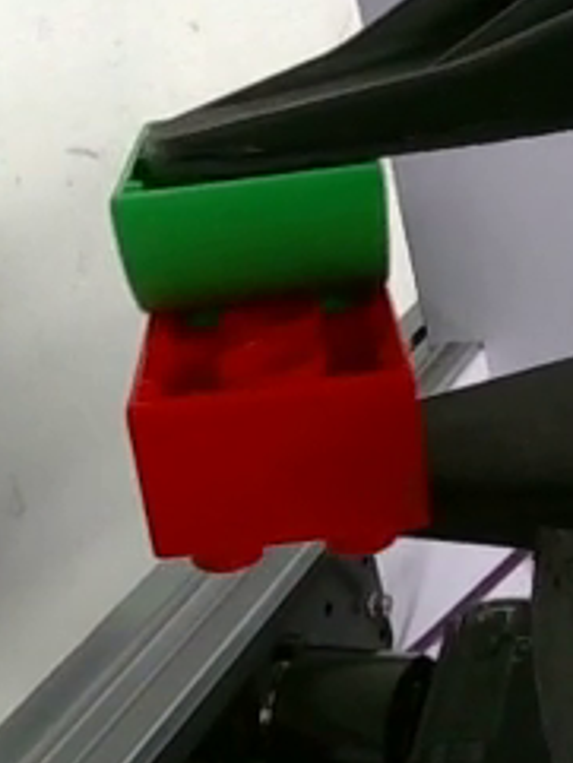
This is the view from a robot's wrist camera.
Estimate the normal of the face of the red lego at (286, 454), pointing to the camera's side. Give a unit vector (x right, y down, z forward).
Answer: x=0.05, y=0.43, z=-0.90
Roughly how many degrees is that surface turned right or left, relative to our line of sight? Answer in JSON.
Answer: {"direction": "right", "degrees": 3}
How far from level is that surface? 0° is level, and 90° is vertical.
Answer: 62 deg
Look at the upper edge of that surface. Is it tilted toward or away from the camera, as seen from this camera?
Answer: Toward
